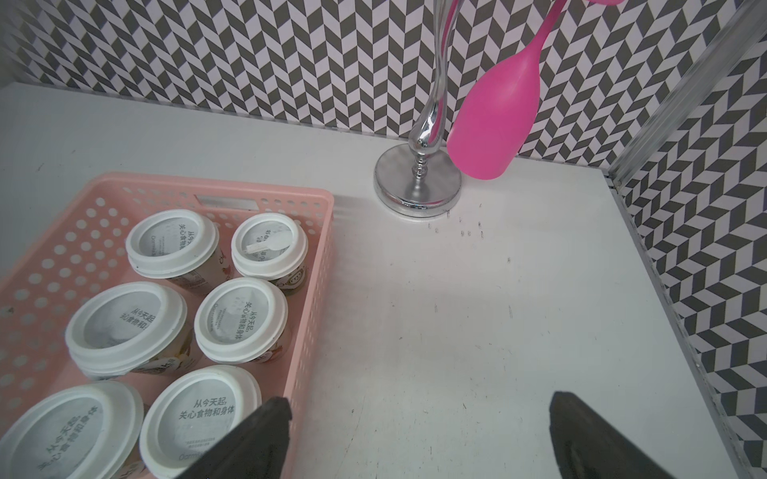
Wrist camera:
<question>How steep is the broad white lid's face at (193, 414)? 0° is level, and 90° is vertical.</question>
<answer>6°</answer>
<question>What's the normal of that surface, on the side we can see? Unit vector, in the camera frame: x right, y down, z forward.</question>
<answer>[0.07, -0.50, -0.86]</answer>
